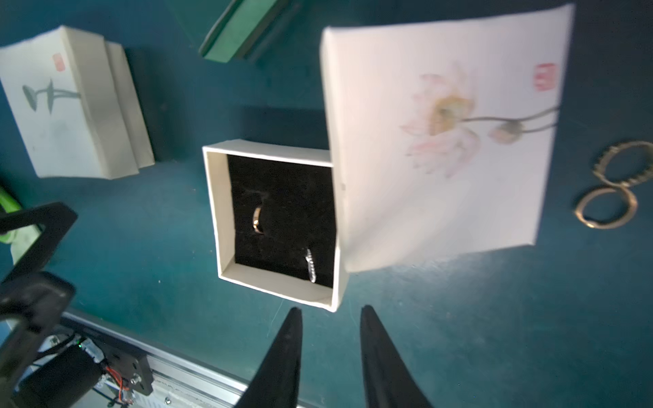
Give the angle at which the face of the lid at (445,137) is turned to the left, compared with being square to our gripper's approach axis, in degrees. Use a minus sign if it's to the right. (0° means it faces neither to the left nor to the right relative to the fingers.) -5
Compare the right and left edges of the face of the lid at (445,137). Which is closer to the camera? the left edge
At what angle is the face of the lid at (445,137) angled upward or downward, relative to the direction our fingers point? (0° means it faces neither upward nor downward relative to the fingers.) 13 degrees upward
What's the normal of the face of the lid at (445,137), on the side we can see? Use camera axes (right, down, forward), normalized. (0.08, 0.26, -0.96)
